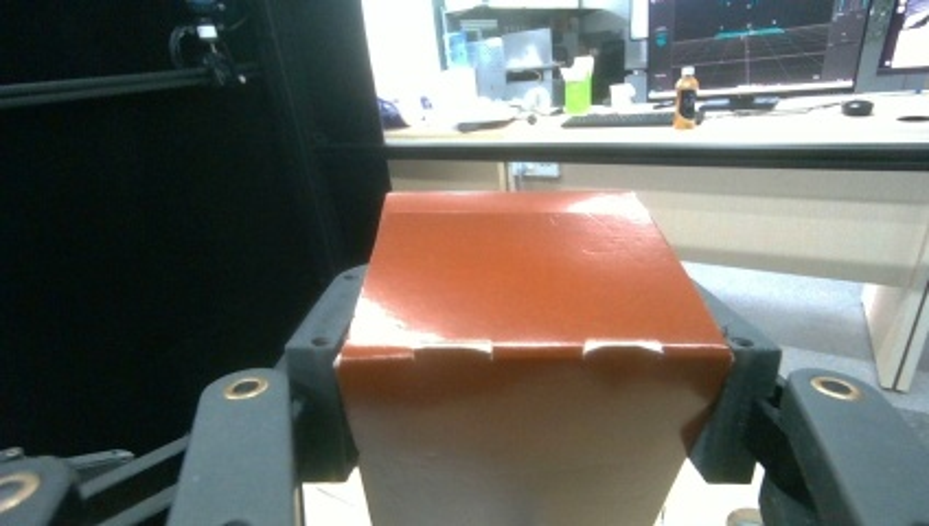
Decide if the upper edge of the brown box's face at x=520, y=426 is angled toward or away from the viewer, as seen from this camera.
Toward the viewer
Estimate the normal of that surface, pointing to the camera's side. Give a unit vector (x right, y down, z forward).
[0.03, 0.54, -0.84]
